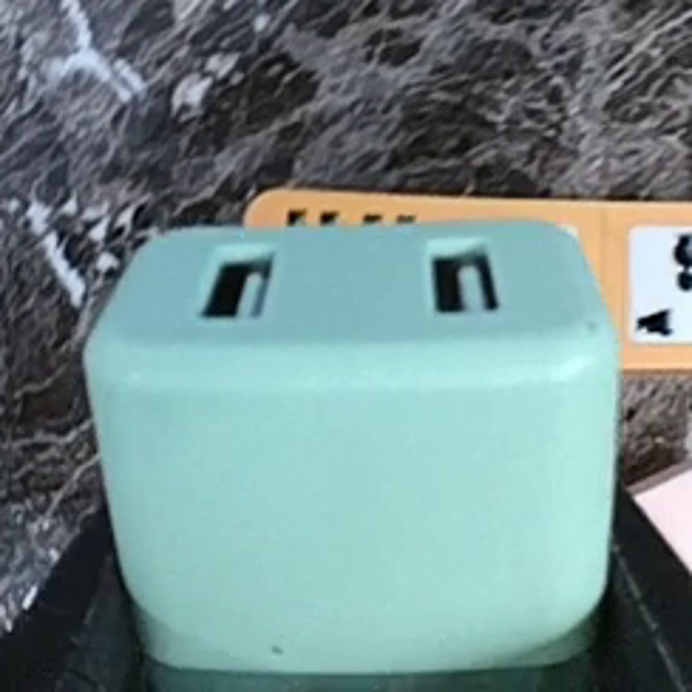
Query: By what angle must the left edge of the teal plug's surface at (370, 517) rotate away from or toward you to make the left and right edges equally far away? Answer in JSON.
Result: {"turn": "toward", "degrees": 1}
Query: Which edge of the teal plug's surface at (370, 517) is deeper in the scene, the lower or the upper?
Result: Lower
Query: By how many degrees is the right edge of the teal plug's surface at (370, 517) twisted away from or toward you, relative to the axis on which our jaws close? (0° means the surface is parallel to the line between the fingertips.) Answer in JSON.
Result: {"direction": "toward", "degrees": 1}
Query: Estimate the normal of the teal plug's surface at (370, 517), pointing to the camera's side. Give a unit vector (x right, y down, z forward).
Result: x=-0.03, y=0.47, z=-0.88
